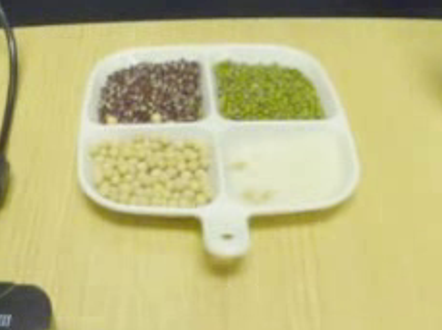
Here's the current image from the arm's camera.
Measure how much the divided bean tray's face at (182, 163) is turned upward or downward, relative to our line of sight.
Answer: Up by 45°
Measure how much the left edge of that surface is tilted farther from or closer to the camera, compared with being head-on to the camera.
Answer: 0°
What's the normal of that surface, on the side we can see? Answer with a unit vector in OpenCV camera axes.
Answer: x=0.05, y=-0.70, z=-0.71
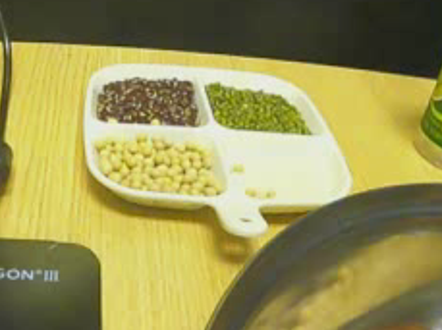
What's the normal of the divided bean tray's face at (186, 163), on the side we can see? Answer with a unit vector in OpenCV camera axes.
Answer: x=0.16, y=-0.78, z=-0.60
